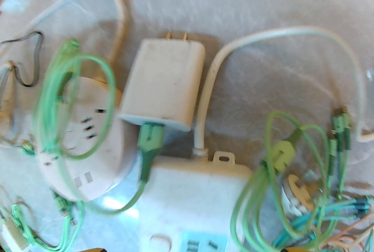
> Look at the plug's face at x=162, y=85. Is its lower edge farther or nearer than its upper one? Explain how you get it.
Normal (right, down, forward): [-0.07, -0.15, -0.99]
Result: Nearer.
